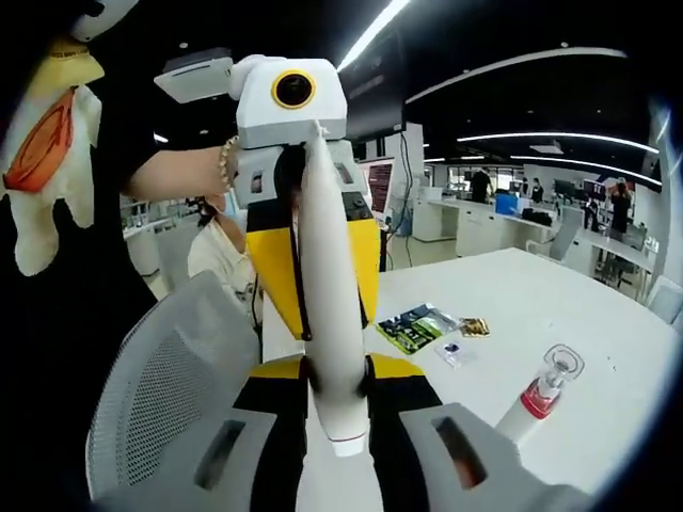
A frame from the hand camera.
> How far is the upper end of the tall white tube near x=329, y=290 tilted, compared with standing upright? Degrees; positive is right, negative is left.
-1
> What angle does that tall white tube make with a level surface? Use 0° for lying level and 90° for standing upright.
70 deg.
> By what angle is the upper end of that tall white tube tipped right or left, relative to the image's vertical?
5 deg left.
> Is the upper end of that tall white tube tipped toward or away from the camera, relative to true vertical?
Away from the camera.
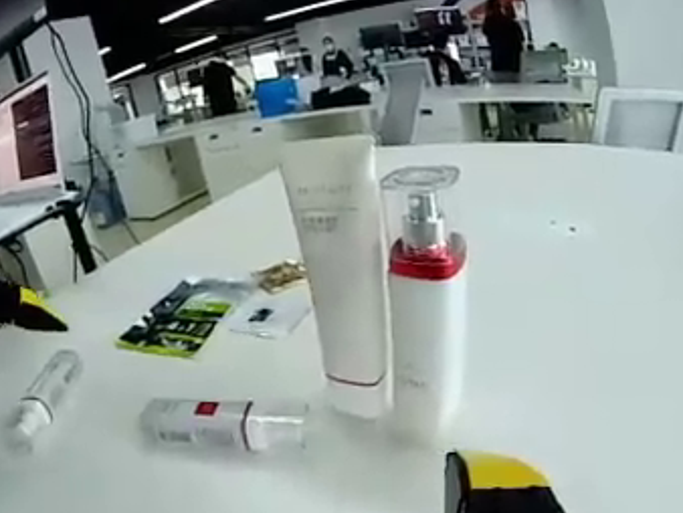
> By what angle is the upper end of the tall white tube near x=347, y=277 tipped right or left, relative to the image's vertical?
7 deg left.
